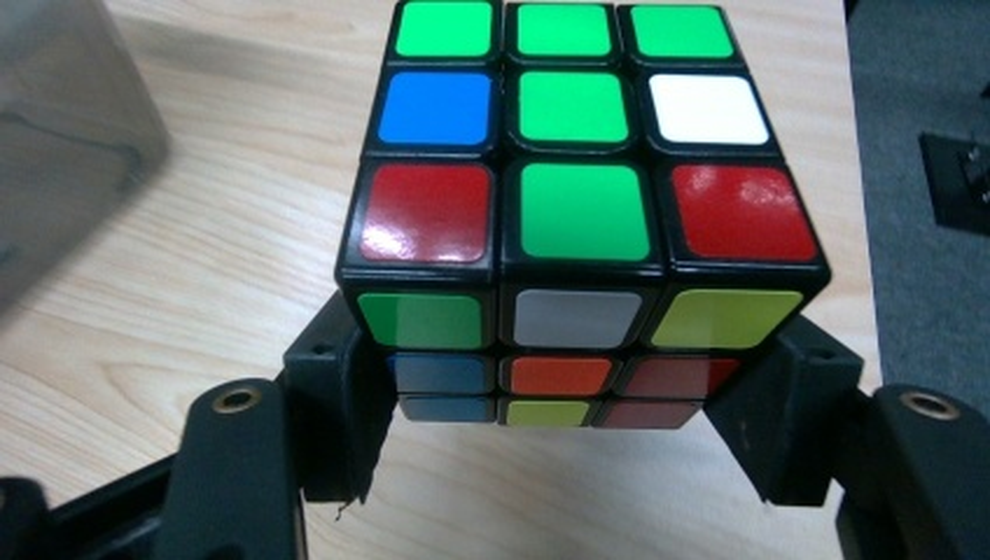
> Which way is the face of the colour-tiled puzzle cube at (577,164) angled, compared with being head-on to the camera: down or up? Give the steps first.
Normal (right, down, forward): x=-0.02, y=-0.50, z=-0.87
Result: Up
